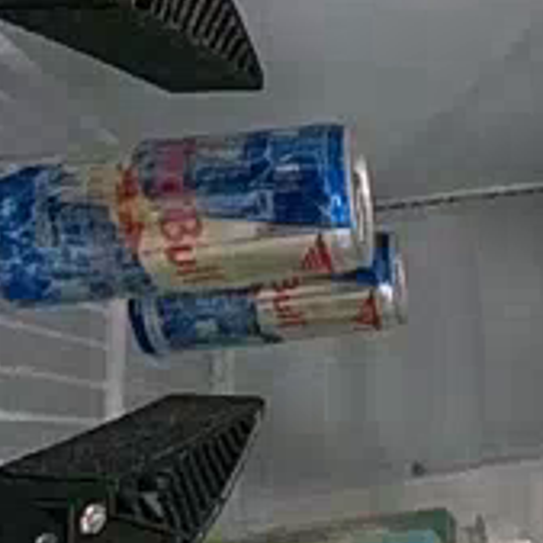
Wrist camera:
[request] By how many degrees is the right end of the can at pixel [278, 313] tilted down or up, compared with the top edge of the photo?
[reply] Up by 7°
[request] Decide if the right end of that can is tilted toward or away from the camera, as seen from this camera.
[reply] Toward
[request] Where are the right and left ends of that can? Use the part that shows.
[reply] [408, 297] and [133, 330]
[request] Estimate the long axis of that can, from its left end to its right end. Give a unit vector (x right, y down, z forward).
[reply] x=0.96, y=-0.11, z=-0.27
